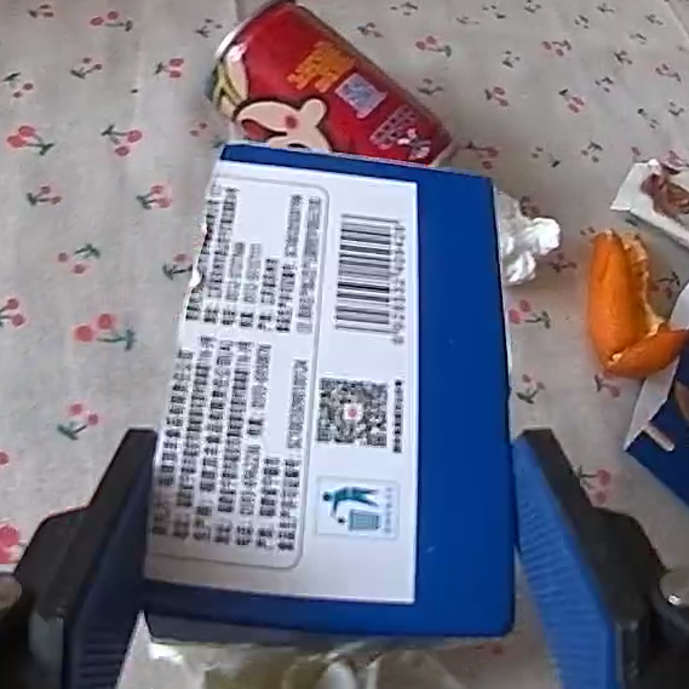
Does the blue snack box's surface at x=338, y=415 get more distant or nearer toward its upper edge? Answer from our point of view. more distant
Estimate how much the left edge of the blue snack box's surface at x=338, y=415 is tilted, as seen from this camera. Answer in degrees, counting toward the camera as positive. 7
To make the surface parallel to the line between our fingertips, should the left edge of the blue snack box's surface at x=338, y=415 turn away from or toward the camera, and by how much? turn it 5 degrees away from the camera
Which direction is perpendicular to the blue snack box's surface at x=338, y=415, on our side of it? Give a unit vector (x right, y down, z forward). [0.12, -0.46, -0.88]
